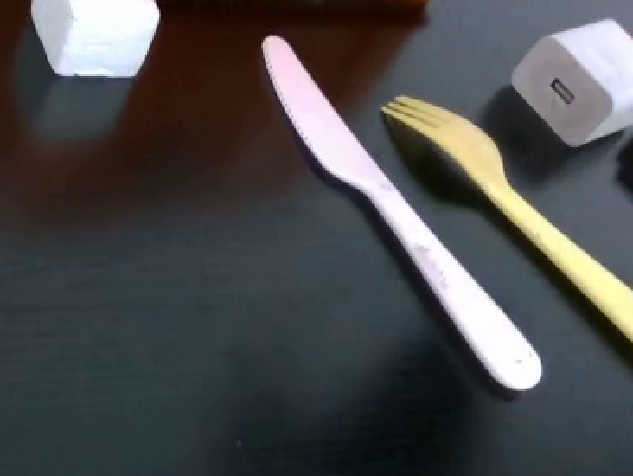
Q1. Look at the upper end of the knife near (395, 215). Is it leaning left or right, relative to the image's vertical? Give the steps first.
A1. Ends: upper (258, 46); lower (535, 385)
Result: left

